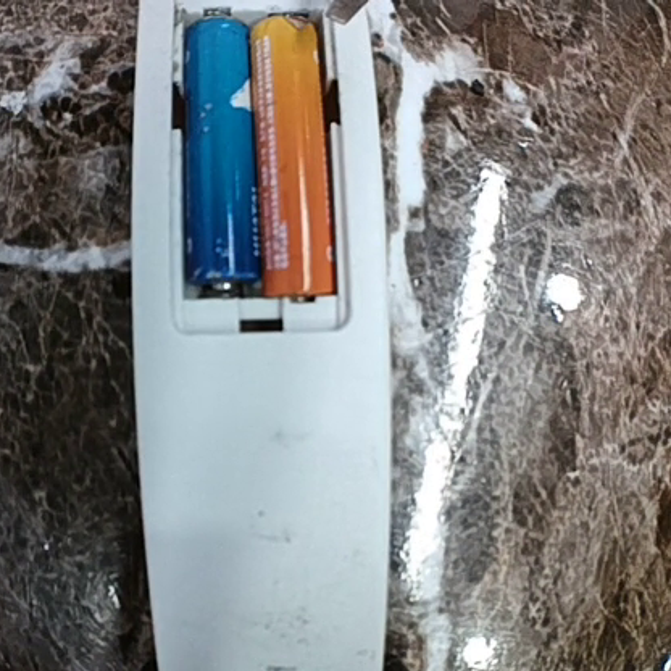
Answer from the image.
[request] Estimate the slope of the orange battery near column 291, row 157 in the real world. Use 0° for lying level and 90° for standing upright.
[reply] 3°
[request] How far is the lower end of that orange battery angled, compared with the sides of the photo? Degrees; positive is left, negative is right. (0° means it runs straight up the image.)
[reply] -4
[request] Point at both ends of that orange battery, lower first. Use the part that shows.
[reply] column 300, row 297 and column 280, row 16
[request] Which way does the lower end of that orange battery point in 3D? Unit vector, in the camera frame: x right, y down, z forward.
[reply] [0.05, 1.00, 0.00]
